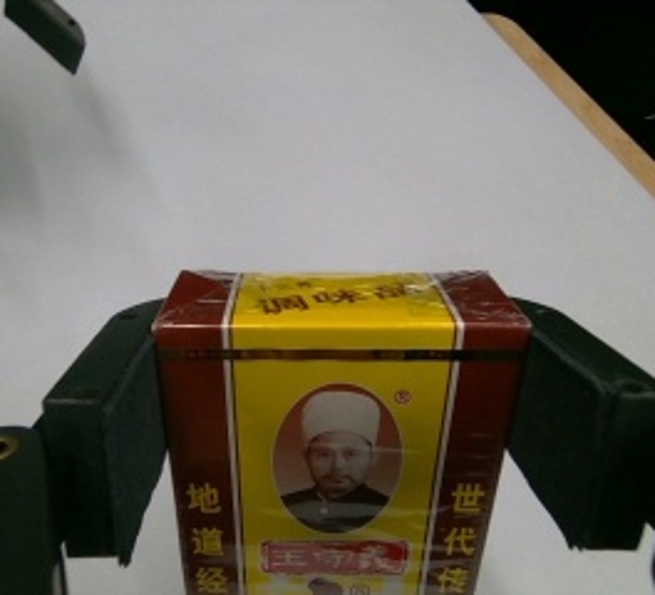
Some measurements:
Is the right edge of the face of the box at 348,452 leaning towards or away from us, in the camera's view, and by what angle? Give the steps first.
Normal (right, down, forward): x=0.08, y=0.37, z=-0.93
Result: Away from us by 7 degrees.
